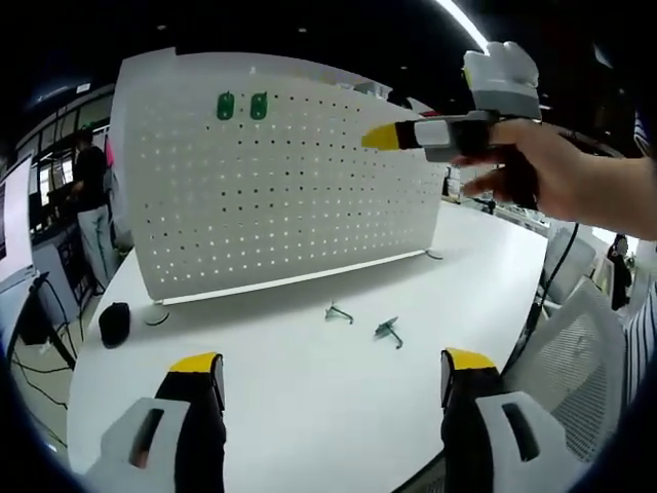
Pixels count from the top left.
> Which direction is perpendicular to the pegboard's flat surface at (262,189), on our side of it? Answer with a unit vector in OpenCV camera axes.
[0.48, 0.36, -0.80]
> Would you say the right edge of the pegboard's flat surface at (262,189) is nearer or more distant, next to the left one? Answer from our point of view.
More distant
